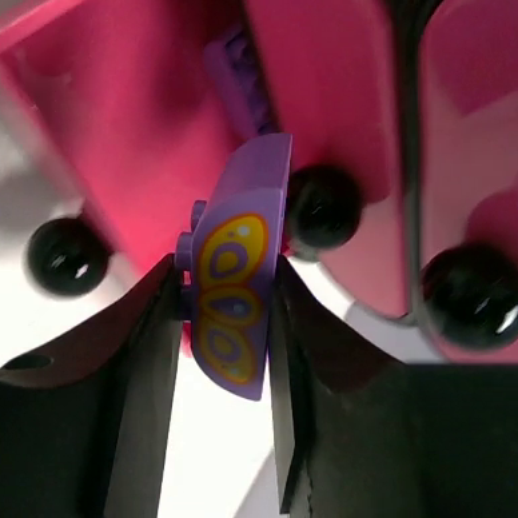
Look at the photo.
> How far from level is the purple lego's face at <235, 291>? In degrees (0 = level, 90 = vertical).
49 deg
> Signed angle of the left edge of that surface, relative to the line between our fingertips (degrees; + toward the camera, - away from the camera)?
-4
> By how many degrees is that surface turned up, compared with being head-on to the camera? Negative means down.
-31
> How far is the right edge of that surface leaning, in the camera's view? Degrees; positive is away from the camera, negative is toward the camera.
-7
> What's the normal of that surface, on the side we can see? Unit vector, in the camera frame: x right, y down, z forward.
x=-0.06, y=0.45, z=-0.89
